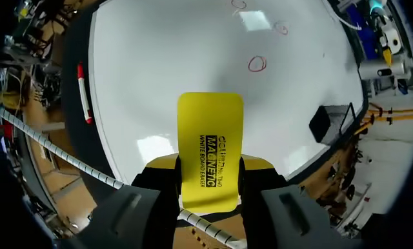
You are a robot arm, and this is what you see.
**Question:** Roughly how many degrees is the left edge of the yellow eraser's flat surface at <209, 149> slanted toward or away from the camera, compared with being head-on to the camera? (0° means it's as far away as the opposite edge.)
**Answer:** toward by 2 deg

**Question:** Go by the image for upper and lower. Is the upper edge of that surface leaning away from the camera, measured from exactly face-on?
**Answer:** no

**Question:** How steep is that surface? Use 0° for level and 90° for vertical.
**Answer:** 4 deg

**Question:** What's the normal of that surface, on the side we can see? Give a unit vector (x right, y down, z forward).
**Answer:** [0.02, 0.08, -1.00]

